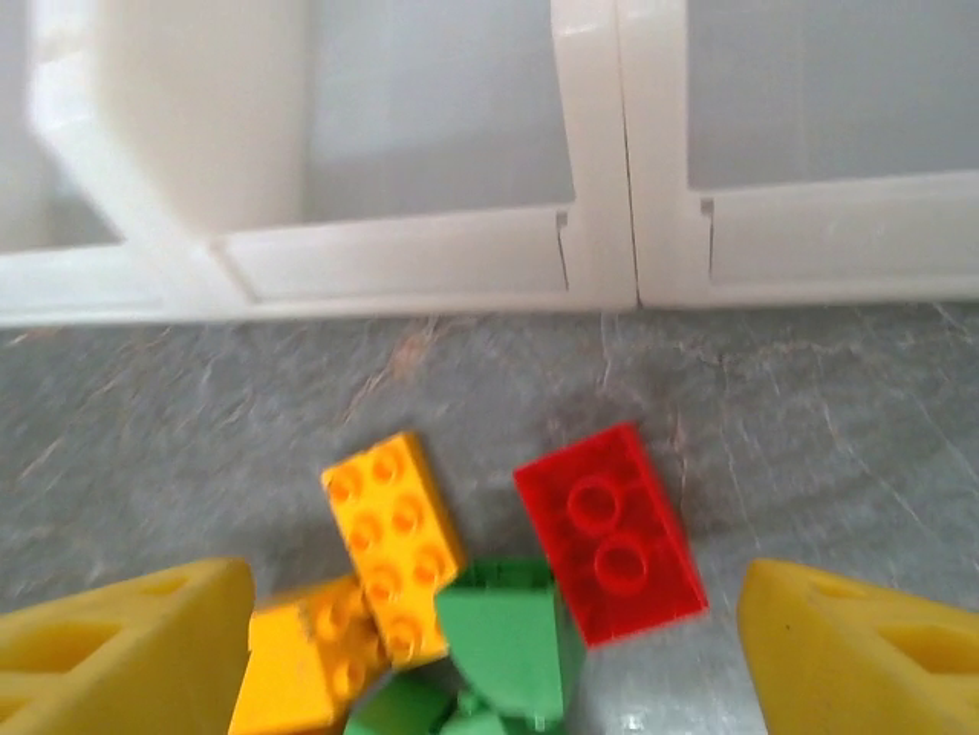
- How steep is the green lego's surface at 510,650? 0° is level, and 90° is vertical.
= 3 deg
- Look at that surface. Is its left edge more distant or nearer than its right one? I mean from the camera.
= more distant
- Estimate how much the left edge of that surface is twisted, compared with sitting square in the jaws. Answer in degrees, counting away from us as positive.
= 19
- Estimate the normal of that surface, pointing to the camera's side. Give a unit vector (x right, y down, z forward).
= [-0.33, -0.04, -0.94]
